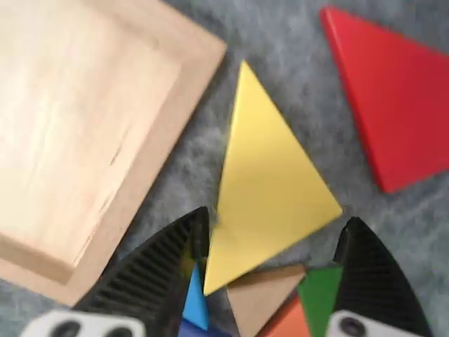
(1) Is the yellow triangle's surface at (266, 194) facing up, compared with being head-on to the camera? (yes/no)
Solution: No.
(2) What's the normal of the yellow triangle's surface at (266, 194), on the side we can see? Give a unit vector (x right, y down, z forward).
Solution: x=0.00, y=0.36, z=-0.93
